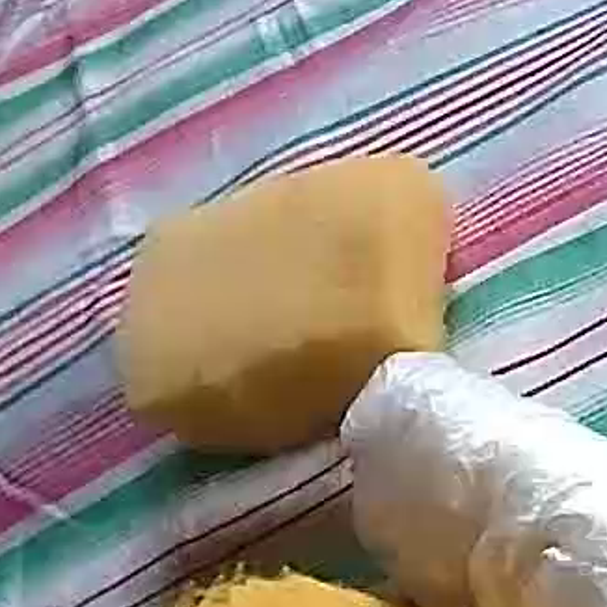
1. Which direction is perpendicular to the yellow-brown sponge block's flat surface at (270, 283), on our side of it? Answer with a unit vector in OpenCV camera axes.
(-0.39, -0.58, -0.71)
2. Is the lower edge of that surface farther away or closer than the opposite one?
closer
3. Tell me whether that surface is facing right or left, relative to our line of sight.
left
